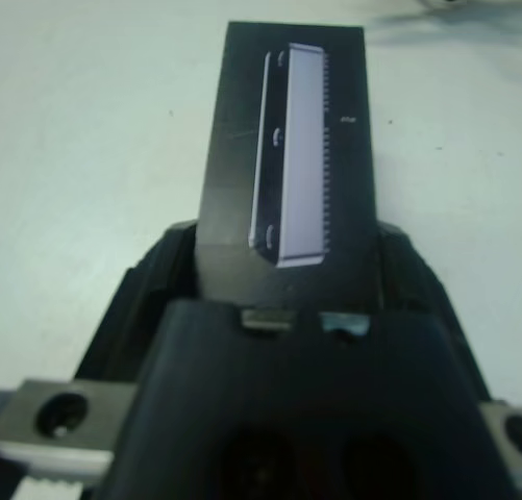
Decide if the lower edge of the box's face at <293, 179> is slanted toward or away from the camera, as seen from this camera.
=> toward
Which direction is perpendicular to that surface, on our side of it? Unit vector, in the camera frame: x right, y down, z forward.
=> [-0.07, -0.32, -0.95]
